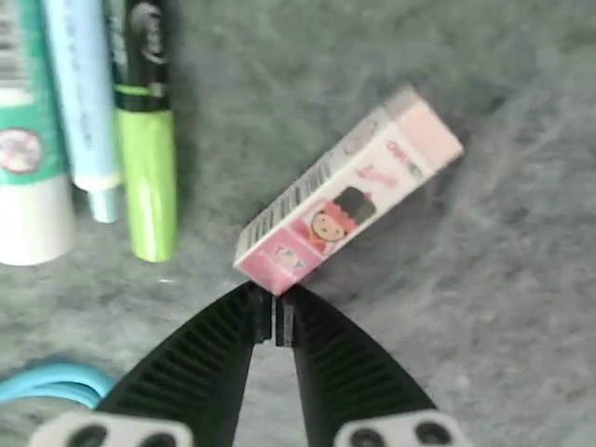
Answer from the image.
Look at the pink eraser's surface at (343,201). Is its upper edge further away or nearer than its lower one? nearer
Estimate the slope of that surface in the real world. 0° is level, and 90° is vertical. 6 deg
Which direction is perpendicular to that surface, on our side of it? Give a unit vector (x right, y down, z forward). [-0.11, 0.52, -0.85]
